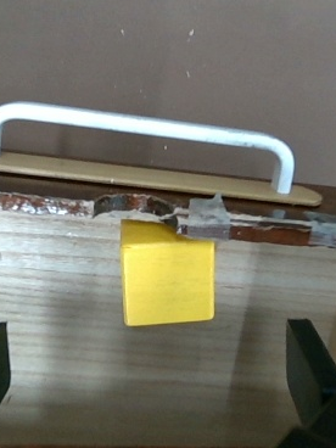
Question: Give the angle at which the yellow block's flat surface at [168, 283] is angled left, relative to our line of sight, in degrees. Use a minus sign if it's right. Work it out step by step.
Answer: Normal (right, down, forward): [0.05, 0.47, -0.88]
Result: -4

